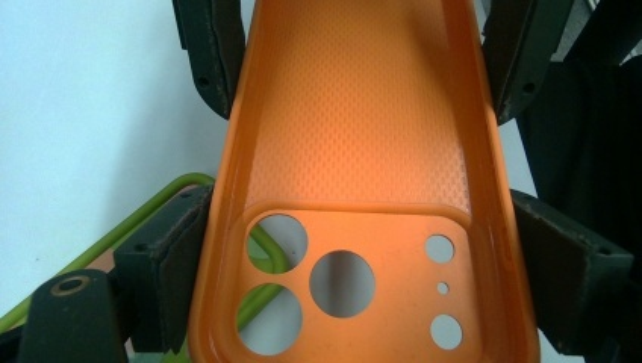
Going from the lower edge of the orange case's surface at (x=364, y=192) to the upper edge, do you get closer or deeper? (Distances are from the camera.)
Deeper.

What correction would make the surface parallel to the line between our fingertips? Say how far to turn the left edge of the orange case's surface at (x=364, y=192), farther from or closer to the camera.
Turn it closer to the camera by 2 degrees.

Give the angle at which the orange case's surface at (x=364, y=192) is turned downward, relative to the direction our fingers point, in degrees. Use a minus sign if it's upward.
-42

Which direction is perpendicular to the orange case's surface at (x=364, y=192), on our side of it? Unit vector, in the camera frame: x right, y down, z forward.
(-0.04, -0.40, -0.92)

